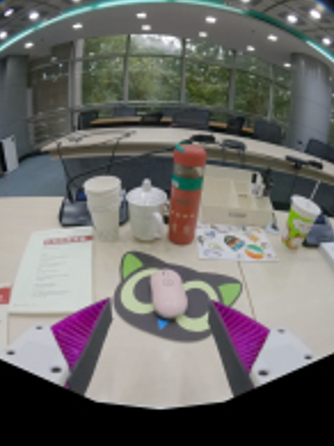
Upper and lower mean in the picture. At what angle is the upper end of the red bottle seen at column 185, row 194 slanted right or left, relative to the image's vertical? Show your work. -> Ends: upper column 190, row 144; lower column 180, row 243
Result: right by 6°
